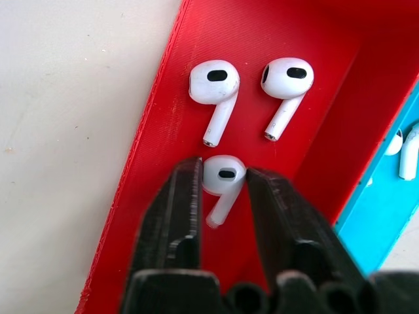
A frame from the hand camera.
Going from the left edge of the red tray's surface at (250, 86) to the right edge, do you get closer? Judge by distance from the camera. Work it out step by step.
Normal (right, down, forward): (0.16, 0.31, -0.94)
Result: no

